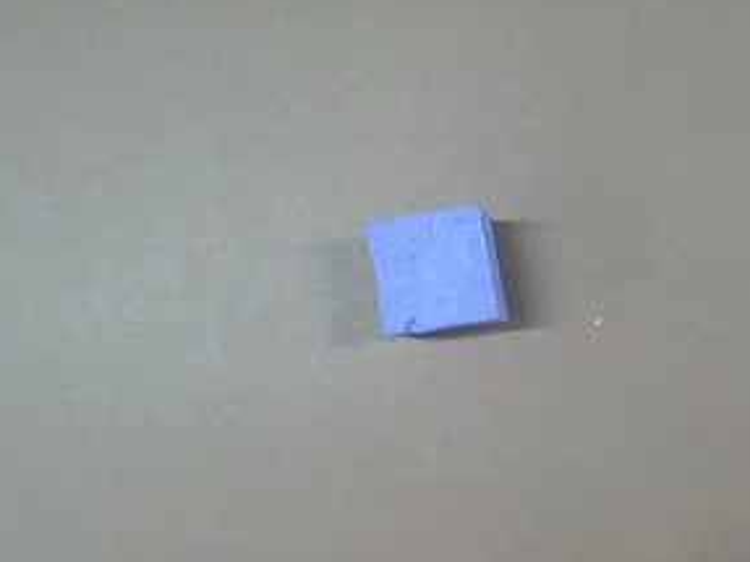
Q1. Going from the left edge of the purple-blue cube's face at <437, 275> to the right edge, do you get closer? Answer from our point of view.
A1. Yep

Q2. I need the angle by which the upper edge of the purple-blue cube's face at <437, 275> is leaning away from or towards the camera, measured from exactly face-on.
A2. 7 deg away

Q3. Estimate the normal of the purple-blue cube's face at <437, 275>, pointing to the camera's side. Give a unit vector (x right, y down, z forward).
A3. x=-0.20, y=-0.11, z=-0.97

